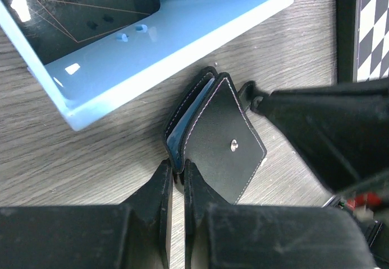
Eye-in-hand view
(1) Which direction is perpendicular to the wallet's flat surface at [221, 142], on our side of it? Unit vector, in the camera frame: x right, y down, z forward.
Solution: [0.70, 0.27, -0.66]
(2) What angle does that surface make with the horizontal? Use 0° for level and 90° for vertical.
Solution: 4°
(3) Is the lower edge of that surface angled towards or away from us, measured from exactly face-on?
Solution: away
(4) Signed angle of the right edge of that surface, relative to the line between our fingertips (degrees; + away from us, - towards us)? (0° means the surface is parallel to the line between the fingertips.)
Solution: 41
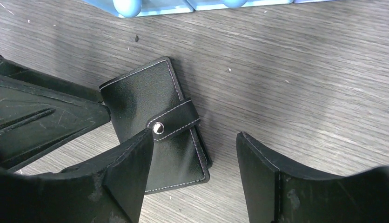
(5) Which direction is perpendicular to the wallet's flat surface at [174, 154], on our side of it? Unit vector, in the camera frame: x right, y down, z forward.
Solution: [-0.27, 0.07, -0.96]
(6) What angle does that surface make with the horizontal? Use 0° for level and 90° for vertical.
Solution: 3°
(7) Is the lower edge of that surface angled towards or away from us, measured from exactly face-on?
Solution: away
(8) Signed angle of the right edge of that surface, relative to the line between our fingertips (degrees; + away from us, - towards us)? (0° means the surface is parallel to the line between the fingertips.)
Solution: -14
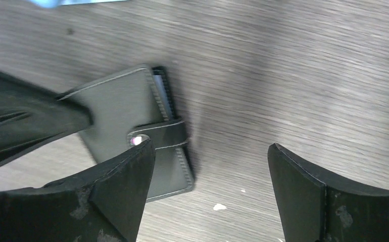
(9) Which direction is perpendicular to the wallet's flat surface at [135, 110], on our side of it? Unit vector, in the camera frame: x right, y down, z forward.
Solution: [-0.06, 0.31, -0.95]
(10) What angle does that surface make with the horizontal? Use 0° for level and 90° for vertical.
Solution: 10°
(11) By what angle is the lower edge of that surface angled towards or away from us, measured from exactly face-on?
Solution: away by 16°
